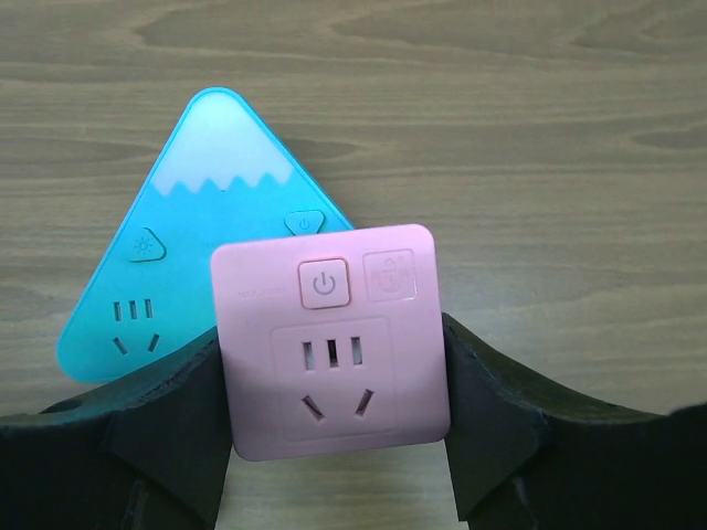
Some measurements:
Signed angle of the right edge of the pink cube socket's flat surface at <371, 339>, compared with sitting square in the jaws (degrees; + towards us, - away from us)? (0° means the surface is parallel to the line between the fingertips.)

1

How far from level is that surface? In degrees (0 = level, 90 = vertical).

12 deg

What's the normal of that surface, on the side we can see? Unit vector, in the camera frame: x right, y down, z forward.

x=-0.03, y=0.02, z=-1.00

